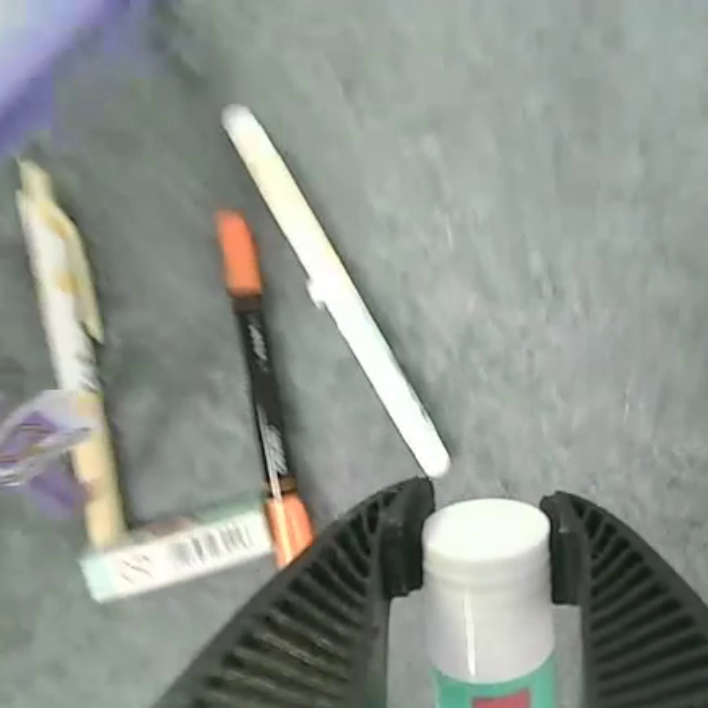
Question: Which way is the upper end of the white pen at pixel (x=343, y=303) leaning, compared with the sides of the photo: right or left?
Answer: left

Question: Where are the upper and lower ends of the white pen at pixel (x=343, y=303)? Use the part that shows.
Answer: (x=232, y=105) and (x=441, y=477)

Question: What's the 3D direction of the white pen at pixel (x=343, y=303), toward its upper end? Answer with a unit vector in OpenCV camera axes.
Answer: (-0.48, -0.88, 0.02)

